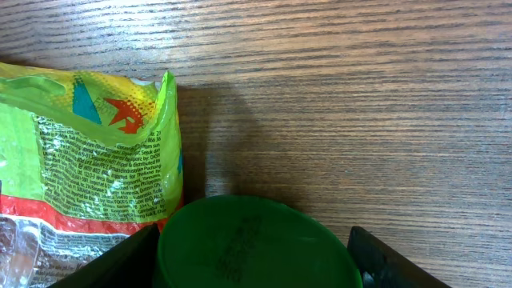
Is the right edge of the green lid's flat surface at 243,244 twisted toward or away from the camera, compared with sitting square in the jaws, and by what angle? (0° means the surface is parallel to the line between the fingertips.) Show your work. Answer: Normal (right, down, forward): x=0.19, y=-0.92, z=-0.35
Line between the fingertips: x=1.00, y=0.01, z=0.00
Result: away by 11 degrees
